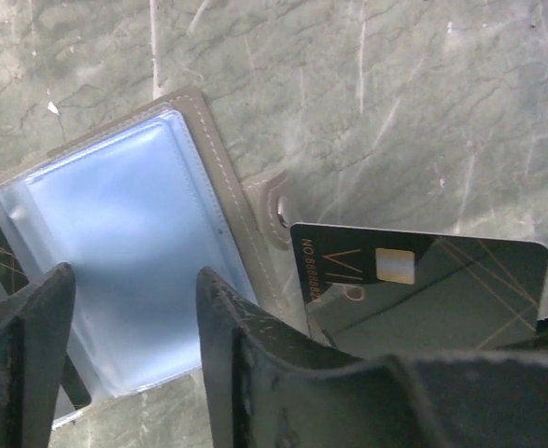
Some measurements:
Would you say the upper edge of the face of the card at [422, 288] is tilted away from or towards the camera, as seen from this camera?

Towards the camera

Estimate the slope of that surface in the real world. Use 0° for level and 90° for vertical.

46°

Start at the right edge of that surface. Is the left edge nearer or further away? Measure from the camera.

Further away

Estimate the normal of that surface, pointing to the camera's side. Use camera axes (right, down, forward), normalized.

x=-0.33, y=0.57, z=-0.75

